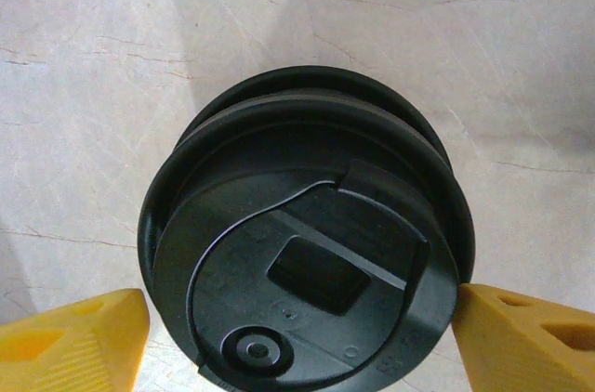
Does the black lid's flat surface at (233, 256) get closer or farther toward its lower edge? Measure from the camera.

farther

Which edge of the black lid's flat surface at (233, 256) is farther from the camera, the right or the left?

left

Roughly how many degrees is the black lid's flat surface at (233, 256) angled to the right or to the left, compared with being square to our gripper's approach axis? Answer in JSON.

{"direction": "left", "degrees": 5}

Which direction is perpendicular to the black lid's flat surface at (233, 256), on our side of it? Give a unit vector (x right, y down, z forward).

[-0.07, 0.45, -0.89]

